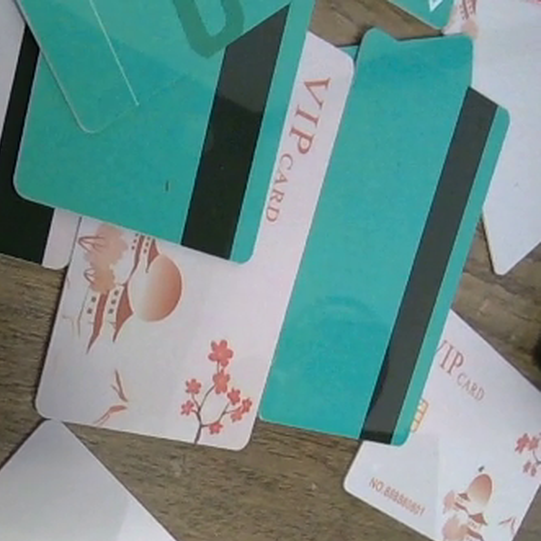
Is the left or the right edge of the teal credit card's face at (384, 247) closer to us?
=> left
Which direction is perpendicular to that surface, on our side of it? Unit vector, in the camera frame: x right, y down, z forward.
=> x=0.70, y=0.06, z=-0.71
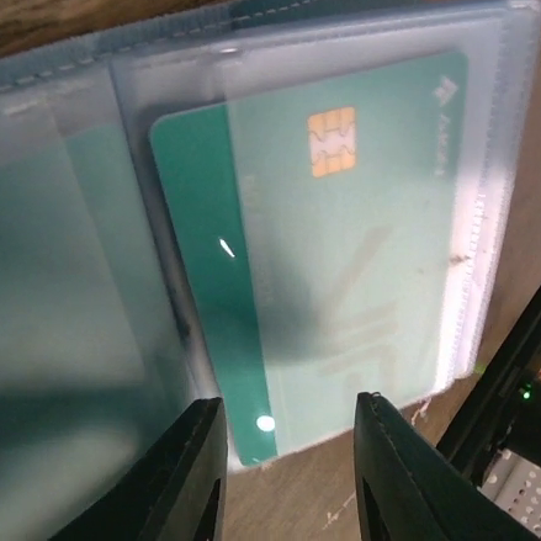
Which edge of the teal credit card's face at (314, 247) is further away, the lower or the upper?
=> lower
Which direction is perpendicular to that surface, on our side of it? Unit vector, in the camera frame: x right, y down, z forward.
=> x=0.37, y=0.52, z=-0.77
